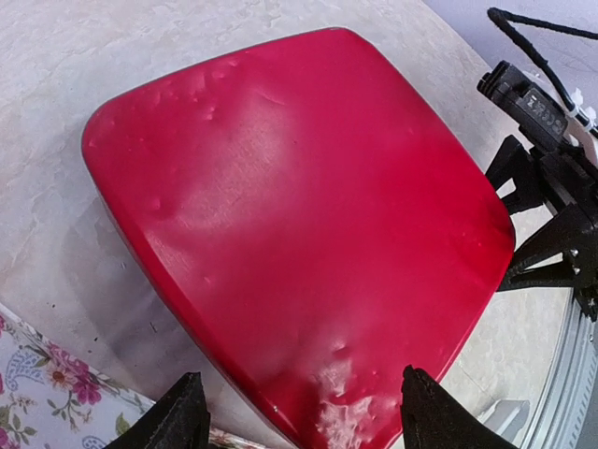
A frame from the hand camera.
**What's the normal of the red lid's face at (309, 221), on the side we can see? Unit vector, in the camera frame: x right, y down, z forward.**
x=0.35, y=-0.33, z=-0.88

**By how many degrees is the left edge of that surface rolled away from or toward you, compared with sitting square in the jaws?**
21° toward

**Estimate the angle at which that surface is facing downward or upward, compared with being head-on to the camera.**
21° up

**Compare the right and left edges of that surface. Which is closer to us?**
left

